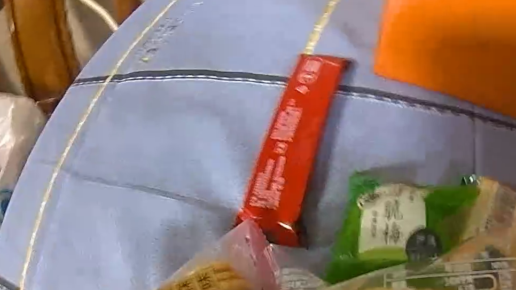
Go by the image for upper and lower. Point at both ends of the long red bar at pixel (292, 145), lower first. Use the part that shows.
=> (265, 241) and (326, 52)
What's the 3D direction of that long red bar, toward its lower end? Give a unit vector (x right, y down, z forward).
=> (-0.28, 0.80, -0.53)
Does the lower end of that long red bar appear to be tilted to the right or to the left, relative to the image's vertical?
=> to the left
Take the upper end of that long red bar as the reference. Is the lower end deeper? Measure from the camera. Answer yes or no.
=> no
